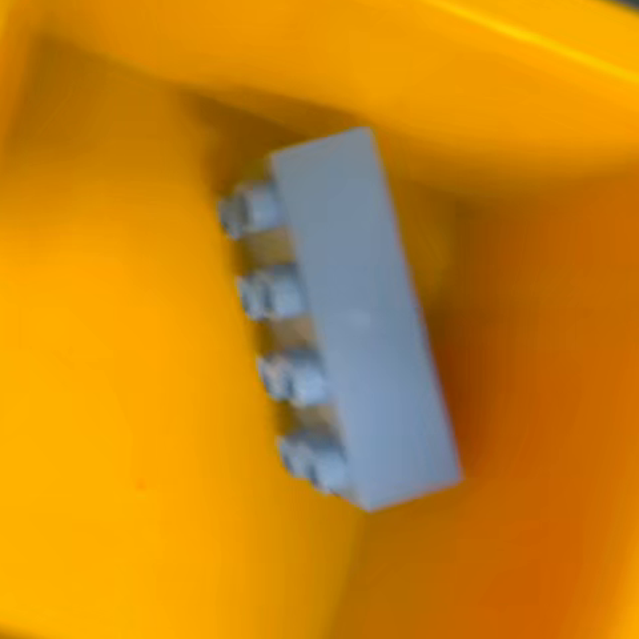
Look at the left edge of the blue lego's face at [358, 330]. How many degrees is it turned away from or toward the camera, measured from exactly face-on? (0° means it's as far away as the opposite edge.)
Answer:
toward by 21°
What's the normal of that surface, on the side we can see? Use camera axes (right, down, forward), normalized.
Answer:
[0.32, 0.01, -0.95]
